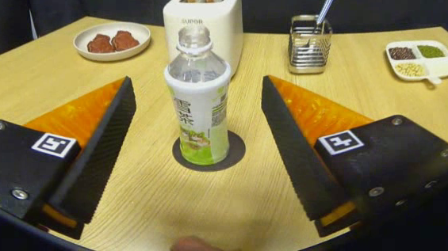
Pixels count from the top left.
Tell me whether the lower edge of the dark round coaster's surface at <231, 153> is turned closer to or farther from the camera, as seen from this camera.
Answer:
closer to the camera
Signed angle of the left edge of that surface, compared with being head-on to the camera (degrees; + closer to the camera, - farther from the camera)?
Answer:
-5
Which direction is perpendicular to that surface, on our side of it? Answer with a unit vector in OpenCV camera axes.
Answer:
[-0.10, -0.58, -0.81]
